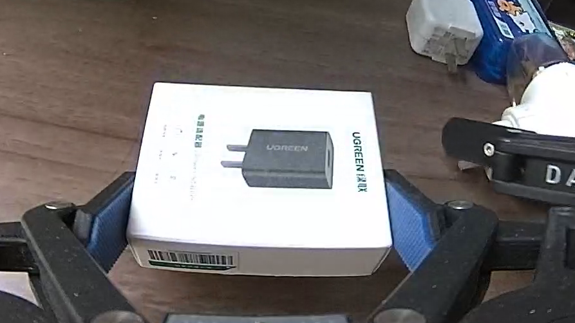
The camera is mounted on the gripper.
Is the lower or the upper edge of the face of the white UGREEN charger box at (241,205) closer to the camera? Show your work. Normal (right, down, forward): (0.09, -0.52, -0.85)
Result: Lower
